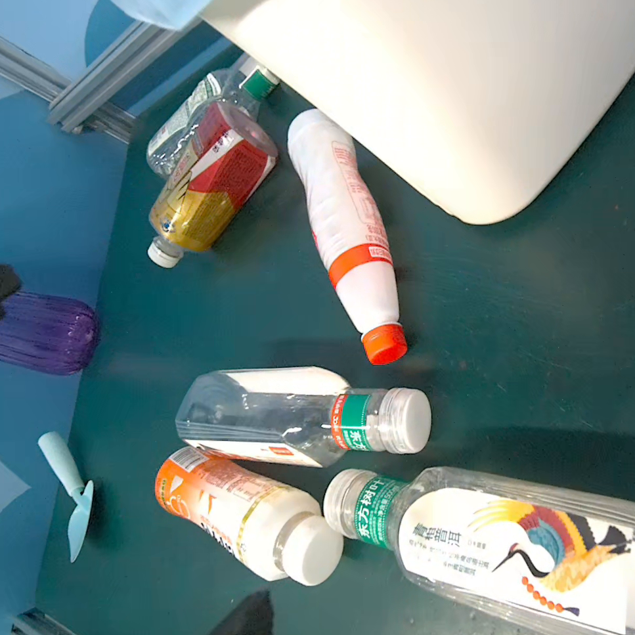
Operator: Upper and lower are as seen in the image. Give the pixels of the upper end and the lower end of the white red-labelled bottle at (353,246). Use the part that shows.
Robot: (307,110) and (393,361)
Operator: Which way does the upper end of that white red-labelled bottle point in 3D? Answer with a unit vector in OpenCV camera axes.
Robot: [-0.27, -0.87, 0.40]
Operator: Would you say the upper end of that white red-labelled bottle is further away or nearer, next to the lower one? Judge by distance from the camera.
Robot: further away
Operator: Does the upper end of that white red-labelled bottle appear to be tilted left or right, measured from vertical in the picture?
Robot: left
